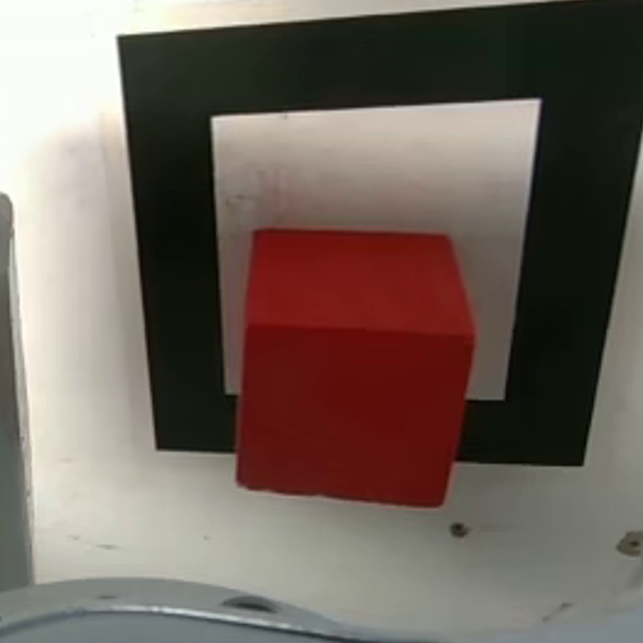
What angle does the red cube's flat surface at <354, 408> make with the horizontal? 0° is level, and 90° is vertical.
3°

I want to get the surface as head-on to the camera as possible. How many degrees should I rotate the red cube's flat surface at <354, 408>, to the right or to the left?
Turn it 2° to the left

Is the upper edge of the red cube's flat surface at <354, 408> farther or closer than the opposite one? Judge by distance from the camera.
Closer

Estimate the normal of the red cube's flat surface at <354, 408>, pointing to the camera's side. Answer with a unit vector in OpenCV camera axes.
(0.01, 0.48, -0.88)

